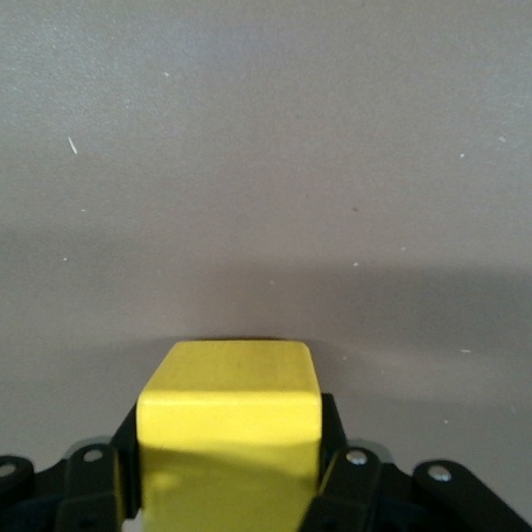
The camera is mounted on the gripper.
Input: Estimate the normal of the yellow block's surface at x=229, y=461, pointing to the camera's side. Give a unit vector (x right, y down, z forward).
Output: x=0.01, y=0.08, z=-1.00
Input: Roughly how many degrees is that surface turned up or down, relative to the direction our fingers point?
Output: Up by 3 deg.
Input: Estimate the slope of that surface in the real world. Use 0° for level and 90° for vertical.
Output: 6 deg.
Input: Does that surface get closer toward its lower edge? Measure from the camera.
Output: No.
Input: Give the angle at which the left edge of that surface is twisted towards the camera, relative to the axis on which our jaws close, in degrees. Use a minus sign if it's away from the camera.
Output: 1
